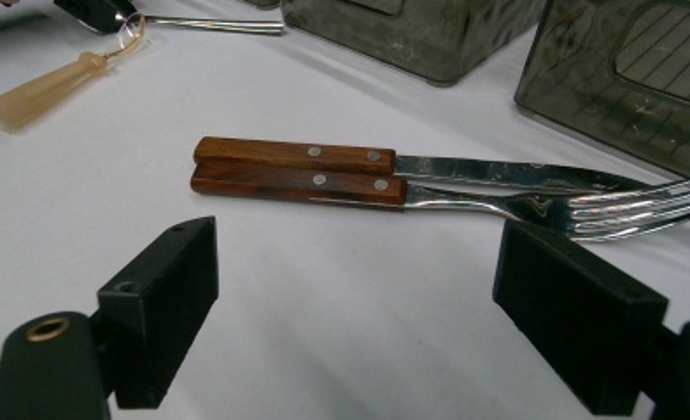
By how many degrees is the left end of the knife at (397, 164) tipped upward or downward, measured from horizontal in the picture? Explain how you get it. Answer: Ends: left (195, 147); right (645, 186)
Result: up by 5 degrees
